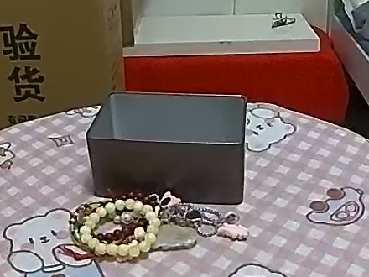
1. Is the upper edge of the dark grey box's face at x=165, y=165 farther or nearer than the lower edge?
nearer
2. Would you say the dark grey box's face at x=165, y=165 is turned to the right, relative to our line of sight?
no
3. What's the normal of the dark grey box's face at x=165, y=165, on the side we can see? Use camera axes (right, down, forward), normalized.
[-0.12, 0.52, -0.85]
